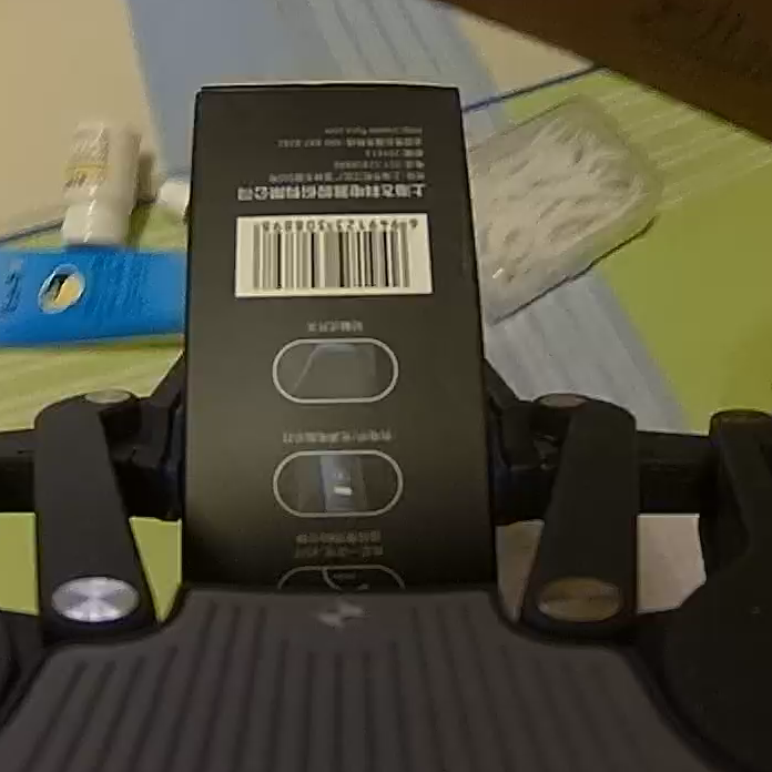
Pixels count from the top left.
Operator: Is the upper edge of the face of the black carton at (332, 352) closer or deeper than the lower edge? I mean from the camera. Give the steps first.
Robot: Normal (right, down, forward): x=0.04, y=-0.15, z=-0.99
Result: deeper
